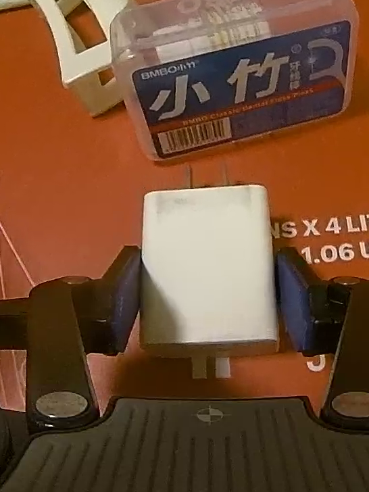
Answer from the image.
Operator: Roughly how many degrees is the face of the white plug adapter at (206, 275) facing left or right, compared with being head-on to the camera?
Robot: Left by 5 degrees
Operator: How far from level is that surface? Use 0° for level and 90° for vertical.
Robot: 1 degree
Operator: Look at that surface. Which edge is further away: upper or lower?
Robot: Upper
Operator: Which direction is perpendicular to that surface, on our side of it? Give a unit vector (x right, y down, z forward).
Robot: [-0.12, -0.35, -0.93]
